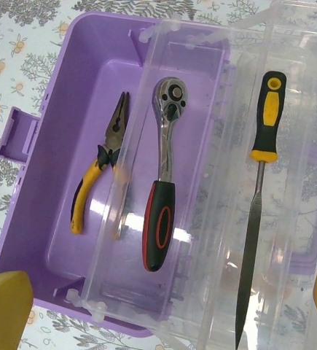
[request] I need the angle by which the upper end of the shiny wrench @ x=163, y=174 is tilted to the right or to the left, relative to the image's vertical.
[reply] 4 degrees right
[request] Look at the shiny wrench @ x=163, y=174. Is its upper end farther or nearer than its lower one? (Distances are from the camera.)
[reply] Farther
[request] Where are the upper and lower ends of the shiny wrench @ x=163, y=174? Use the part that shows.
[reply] x=170, y=77 and x=155, y=272
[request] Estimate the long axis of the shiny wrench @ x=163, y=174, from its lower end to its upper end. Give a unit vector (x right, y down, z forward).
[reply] [0.08, -0.98, 0.20]
